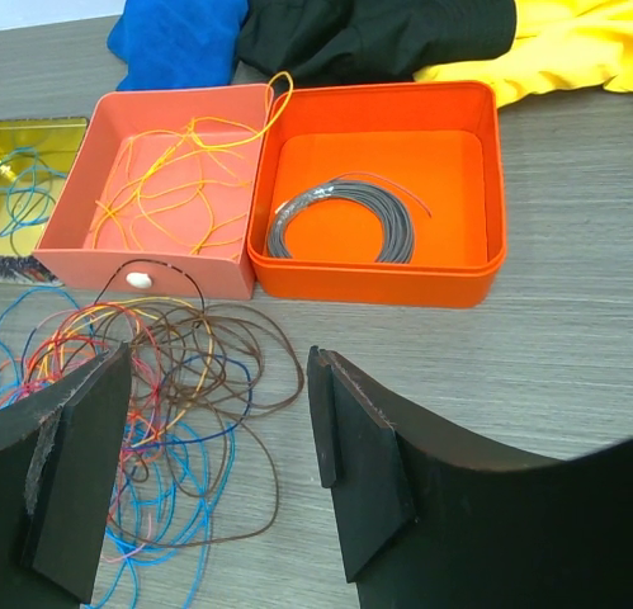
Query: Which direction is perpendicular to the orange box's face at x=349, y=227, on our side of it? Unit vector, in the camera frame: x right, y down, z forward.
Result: x=-0.06, y=-0.44, z=-0.89
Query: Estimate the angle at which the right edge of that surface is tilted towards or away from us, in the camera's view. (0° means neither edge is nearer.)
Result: Towards by 1 degree.
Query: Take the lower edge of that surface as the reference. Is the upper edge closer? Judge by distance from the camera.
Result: Nope.
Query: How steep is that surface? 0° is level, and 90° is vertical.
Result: 0 degrees.
